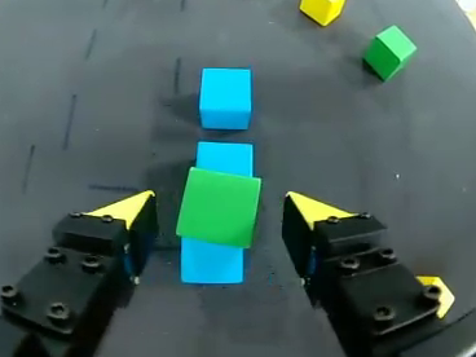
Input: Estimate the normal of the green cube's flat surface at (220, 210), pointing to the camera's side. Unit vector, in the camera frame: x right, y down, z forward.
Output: x=0.04, y=-0.21, z=-0.98
